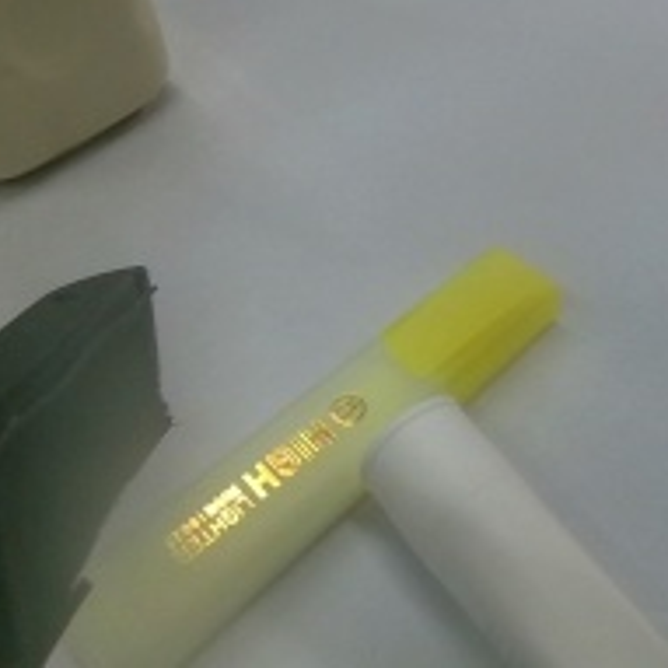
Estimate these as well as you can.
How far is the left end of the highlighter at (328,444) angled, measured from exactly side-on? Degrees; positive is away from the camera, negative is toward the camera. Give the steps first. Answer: Ends: left (79,662); right (536,263)
Axis, right to left (right, down, forward): x=-0.74, y=0.58, z=-0.33
Result: -16
